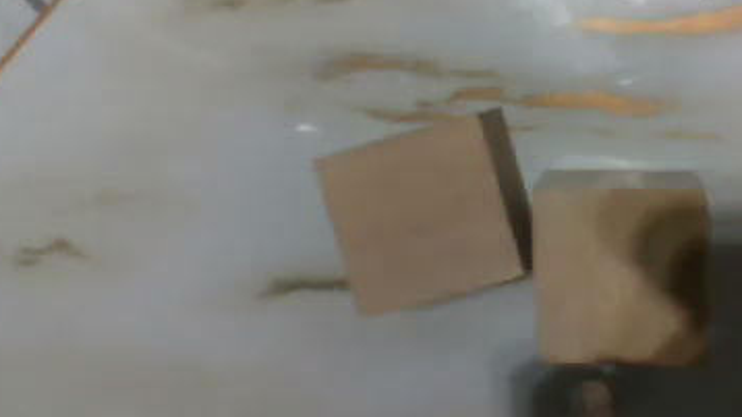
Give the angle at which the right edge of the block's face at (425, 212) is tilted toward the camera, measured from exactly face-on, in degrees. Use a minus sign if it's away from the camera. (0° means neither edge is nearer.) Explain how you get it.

Normal (right, down, forward): [-0.29, 0.13, -0.95]
Result: 13

